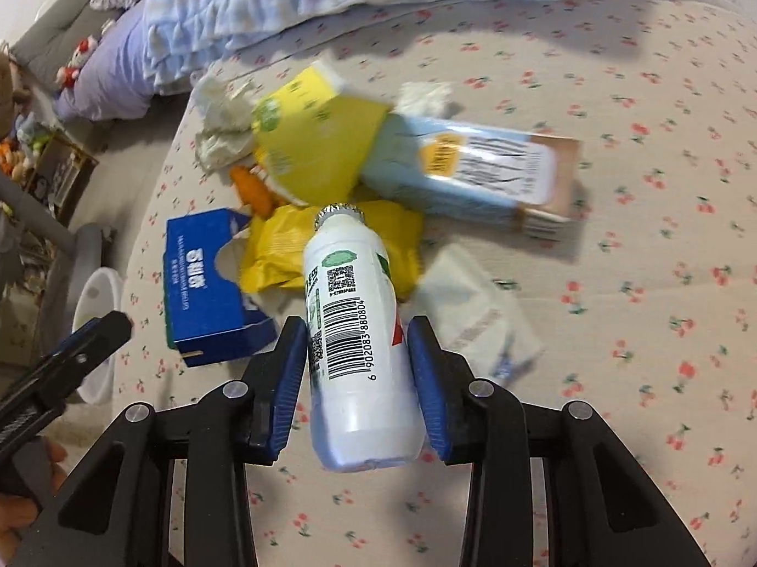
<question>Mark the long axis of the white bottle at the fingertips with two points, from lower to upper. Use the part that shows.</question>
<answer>x=373, y=469 and x=337, y=204</answer>
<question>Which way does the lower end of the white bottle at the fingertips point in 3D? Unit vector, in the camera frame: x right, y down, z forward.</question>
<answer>[0.16, 0.86, -0.49]</answer>
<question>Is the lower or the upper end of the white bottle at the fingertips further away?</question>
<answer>upper</answer>
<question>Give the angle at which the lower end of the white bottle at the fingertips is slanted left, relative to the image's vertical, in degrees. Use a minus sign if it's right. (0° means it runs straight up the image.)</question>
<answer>-8</answer>
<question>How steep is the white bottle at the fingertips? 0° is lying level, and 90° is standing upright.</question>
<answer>12°</answer>
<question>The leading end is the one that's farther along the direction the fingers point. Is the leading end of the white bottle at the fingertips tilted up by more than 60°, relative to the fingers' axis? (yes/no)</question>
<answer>no</answer>
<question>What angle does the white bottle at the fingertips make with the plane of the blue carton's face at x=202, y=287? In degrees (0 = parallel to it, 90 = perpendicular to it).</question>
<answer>8°</answer>
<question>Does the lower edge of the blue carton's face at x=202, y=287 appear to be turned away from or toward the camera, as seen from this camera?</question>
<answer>toward</answer>
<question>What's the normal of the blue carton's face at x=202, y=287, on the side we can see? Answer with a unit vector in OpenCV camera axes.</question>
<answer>[0.25, -0.39, -0.89]</answer>
